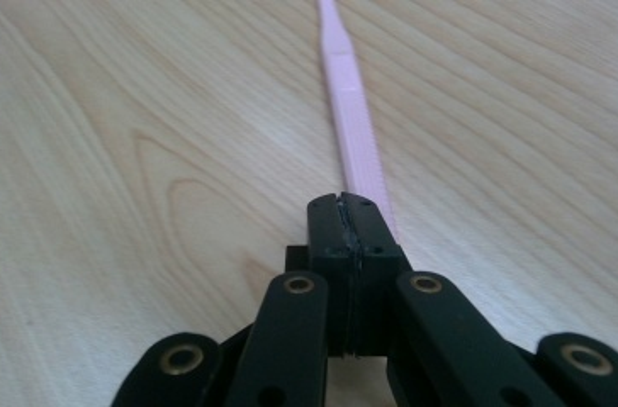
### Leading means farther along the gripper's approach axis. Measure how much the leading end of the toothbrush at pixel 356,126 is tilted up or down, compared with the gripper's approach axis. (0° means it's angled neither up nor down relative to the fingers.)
Up by 48°.

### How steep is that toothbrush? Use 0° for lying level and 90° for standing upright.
0°.

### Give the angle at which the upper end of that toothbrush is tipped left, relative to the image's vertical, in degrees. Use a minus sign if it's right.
15

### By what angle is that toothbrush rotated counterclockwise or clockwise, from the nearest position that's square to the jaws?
Counterclockwise by 13°.

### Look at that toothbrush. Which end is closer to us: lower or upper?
The lower end.

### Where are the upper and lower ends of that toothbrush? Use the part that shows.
321,0 and 387,242

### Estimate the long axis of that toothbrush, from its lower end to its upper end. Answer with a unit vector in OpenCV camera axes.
(-0.17, -0.90, 0.41)

